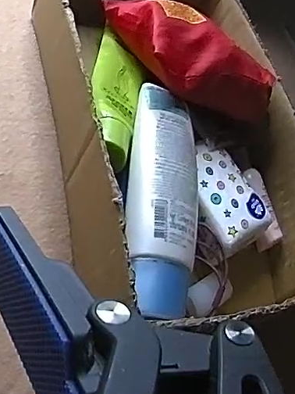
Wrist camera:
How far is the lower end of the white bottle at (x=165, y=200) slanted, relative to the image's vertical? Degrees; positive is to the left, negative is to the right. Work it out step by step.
Ends: lower (x=160, y=320); upper (x=156, y=80)
Result: -1
